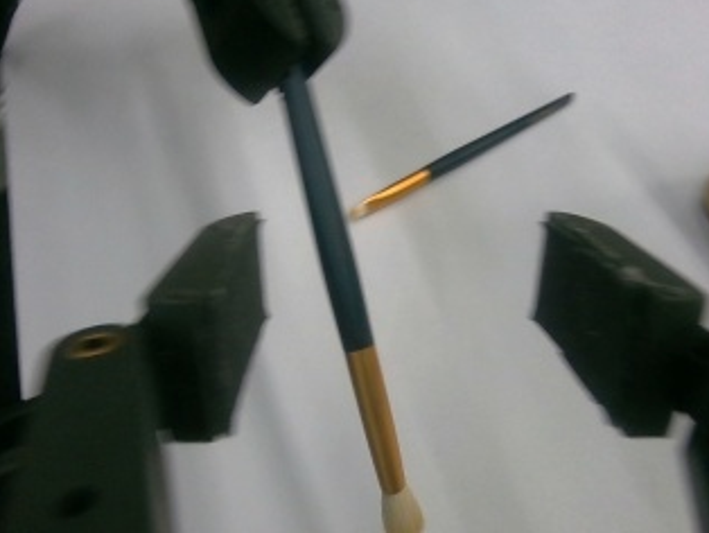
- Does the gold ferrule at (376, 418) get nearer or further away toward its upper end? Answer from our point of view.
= nearer
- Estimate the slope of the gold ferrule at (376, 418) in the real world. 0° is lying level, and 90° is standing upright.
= 38 degrees
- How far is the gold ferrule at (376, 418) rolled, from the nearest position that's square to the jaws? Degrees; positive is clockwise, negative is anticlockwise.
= -14
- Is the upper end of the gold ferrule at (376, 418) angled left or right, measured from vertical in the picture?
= left
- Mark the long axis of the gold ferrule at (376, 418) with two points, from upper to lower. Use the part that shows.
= (359, 349) and (396, 493)
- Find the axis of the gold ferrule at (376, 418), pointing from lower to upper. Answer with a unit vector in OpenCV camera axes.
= [-0.24, -0.96, -0.17]
